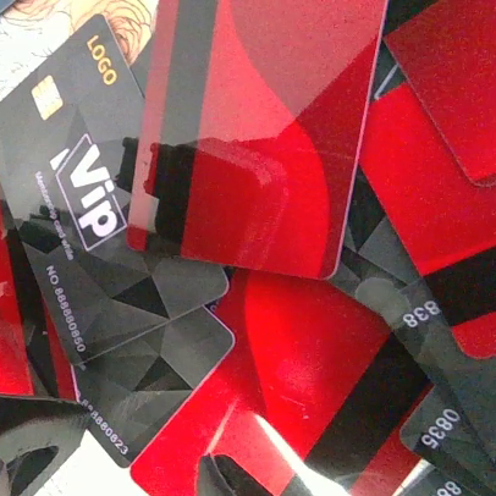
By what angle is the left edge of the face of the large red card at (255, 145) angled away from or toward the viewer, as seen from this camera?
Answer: Away from the viewer by 21 deg.
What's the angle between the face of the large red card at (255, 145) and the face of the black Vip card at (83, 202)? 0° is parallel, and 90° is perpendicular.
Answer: 1 deg.
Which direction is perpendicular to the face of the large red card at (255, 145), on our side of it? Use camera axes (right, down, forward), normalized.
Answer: [-0.36, -0.01, -0.93]
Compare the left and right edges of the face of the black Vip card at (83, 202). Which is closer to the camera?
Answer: The right edge.
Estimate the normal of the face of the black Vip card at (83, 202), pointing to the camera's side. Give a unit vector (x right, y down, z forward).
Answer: [-0.34, -0.02, -0.94]
